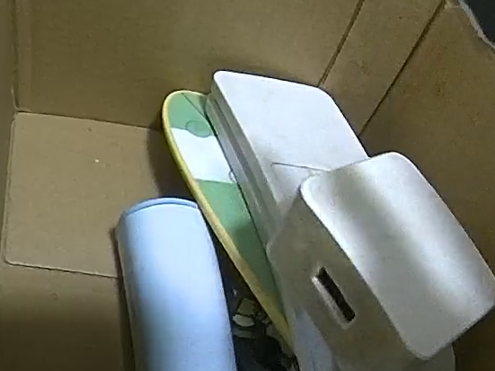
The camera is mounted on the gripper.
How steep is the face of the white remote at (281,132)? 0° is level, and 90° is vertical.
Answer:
4 degrees
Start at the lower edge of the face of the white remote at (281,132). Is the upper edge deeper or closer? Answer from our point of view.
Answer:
deeper
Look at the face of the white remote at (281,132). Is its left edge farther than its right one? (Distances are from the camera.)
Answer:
no
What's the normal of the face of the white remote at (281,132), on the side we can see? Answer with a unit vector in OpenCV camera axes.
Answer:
[0.27, -0.69, -0.67]
